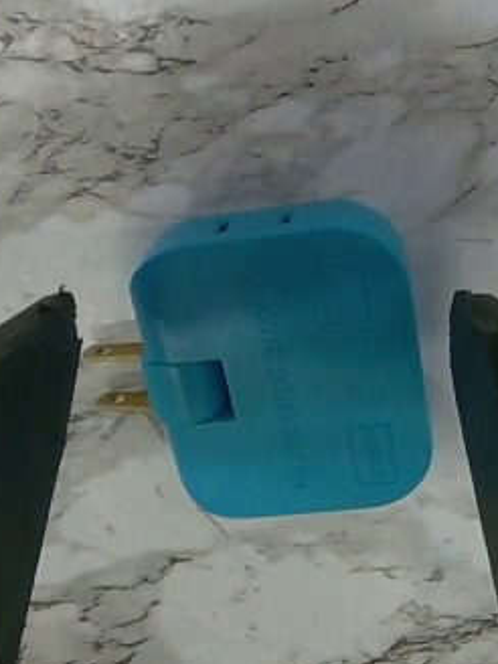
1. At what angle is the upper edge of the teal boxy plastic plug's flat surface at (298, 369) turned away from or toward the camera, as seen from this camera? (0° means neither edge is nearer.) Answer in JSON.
{"direction": "toward", "degrees": 29}
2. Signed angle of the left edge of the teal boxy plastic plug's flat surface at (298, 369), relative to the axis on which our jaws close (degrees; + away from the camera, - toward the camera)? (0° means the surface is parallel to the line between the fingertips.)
5
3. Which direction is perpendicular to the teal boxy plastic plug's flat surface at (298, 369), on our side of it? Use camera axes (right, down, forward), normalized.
(-0.15, 0.45, -0.88)
